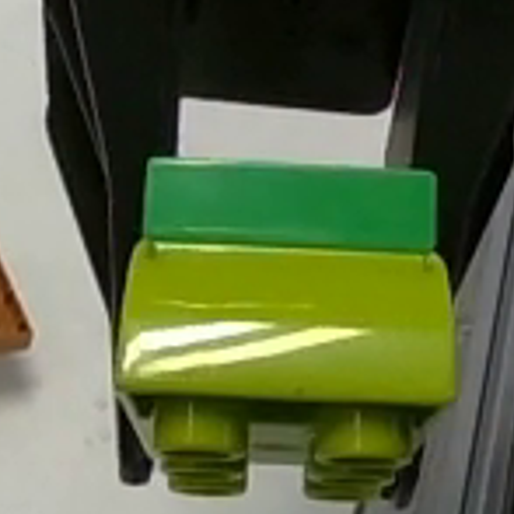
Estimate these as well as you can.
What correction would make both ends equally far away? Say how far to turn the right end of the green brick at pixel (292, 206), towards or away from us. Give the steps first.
Ends: right (437, 214); left (147, 199)
Axis, left to right (right, down, forward): [1.00, 0.05, 0.00]
Result: turn it 2° towards us
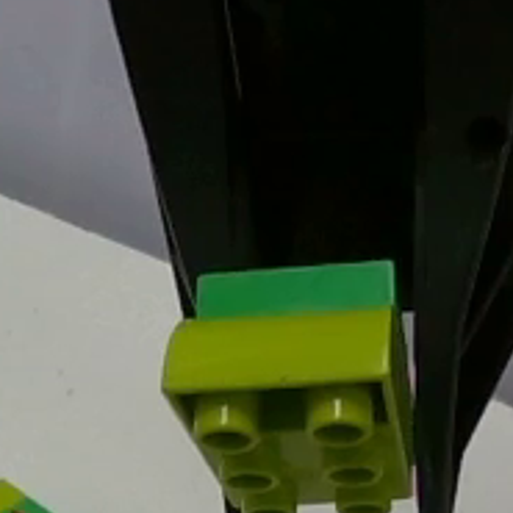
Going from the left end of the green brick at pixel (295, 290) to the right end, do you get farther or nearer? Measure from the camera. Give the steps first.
Ends: right (393, 283); left (196, 297)
Axis, left to right (right, down, forward): [0.97, -0.08, -0.22]
Result: nearer
